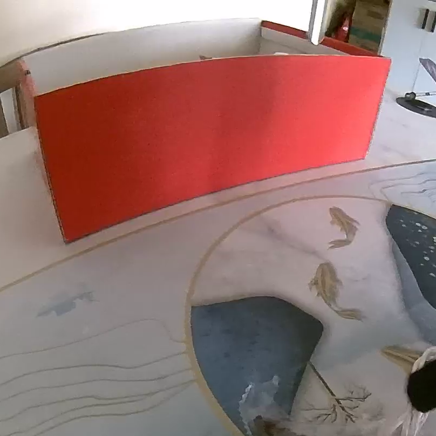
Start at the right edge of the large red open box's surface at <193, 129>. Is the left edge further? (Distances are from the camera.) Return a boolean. false
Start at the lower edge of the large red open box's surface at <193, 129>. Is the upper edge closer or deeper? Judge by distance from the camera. closer
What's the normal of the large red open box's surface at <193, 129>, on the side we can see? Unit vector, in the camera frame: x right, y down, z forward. (0.47, 0.54, -0.70)
